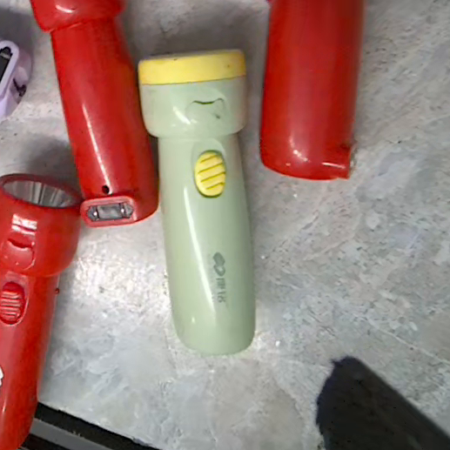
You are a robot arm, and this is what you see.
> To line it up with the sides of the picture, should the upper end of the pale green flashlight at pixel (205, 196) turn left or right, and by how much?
turn it right by 4 degrees
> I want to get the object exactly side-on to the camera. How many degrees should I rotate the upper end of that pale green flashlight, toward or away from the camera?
turn it away from the camera by 16 degrees
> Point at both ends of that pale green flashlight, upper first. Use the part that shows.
(195, 53) and (216, 354)
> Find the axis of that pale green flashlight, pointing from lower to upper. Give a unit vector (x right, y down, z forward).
(-0.03, -0.95, -0.31)
